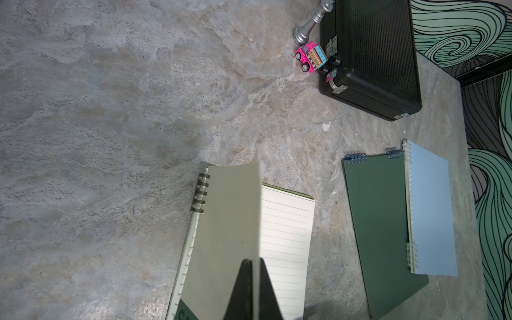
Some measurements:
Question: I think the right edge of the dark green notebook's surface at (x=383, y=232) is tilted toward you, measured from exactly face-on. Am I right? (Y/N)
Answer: N

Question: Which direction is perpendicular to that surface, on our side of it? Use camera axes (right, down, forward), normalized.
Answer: x=0.38, y=-0.16, z=-0.91

